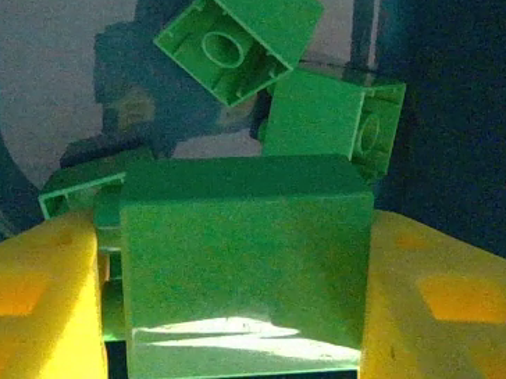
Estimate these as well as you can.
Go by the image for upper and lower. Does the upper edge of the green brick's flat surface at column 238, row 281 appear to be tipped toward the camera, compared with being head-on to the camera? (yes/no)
Yes
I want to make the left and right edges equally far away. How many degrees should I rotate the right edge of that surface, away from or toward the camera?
Turn it 4° toward the camera
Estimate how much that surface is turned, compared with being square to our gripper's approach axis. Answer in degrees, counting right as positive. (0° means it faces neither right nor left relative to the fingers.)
4
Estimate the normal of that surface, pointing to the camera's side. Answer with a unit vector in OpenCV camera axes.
(0.09, 0.37, -0.92)
